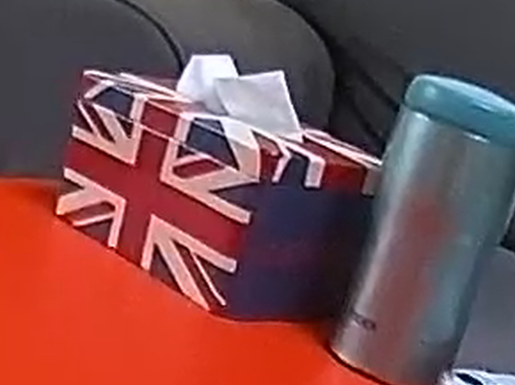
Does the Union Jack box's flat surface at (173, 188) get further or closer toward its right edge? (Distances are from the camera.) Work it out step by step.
Normal (right, down, forward): [-0.72, -0.05, -0.69]
Result: Closer
